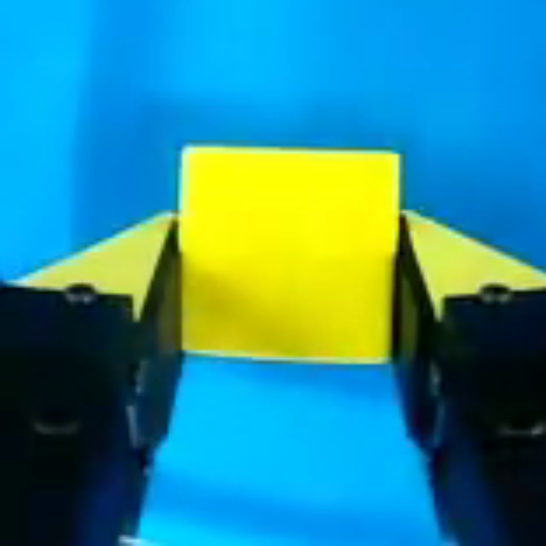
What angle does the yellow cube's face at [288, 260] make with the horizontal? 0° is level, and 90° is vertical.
14°
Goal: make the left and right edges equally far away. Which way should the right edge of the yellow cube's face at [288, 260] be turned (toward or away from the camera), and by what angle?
turn it away from the camera by 2°
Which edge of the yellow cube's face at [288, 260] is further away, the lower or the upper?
the lower edge
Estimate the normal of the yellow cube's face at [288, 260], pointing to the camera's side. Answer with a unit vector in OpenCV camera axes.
x=-0.05, y=0.20, z=-0.98
